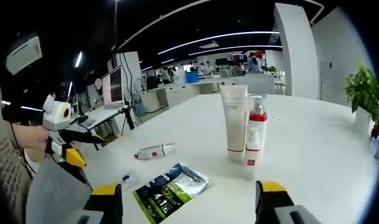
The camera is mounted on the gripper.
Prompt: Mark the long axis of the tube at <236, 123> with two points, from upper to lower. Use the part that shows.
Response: <234, 85> and <235, 161>

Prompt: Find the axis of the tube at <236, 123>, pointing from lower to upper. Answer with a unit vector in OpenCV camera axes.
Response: [-0.14, -0.96, -0.22]

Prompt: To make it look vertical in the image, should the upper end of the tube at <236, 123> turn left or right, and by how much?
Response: turn it right by 1°

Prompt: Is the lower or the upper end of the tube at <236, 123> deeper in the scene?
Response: lower

